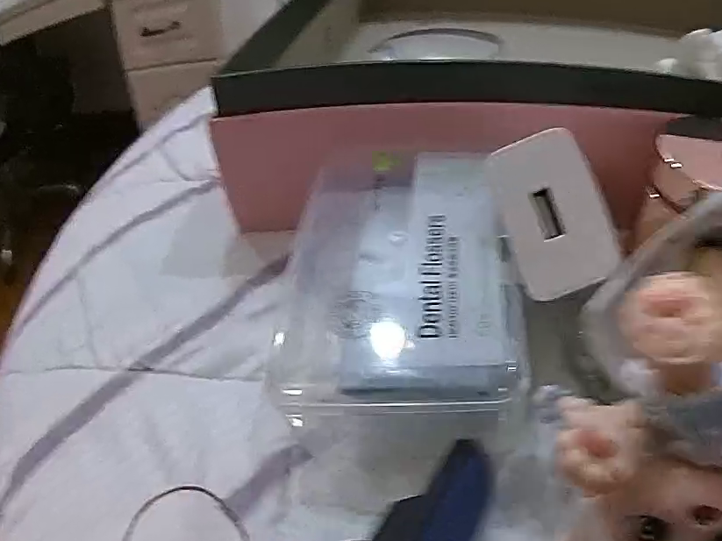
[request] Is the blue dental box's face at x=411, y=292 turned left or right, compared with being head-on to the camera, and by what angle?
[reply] Left by 11°
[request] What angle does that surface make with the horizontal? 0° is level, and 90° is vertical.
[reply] 3°
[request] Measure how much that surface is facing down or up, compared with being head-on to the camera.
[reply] Up by 42°
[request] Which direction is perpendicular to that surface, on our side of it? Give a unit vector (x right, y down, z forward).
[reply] [-0.21, -0.69, -0.70]
